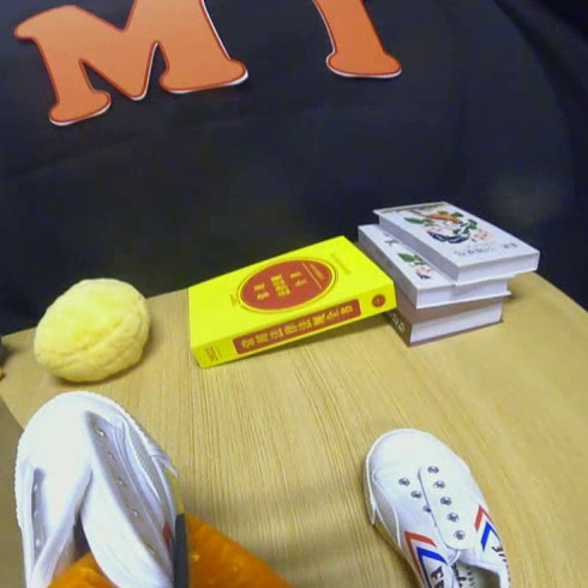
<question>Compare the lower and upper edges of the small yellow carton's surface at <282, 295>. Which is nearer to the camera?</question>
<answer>lower</answer>
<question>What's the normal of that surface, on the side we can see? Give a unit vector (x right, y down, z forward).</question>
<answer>[-0.25, -0.81, -0.53]</answer>
